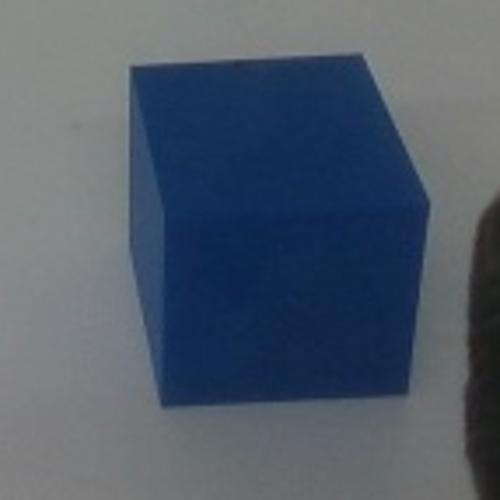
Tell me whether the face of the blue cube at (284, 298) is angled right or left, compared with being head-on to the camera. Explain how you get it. Normal (right, down, forward): [0.15, 0.71, -0.69]
Result: Right
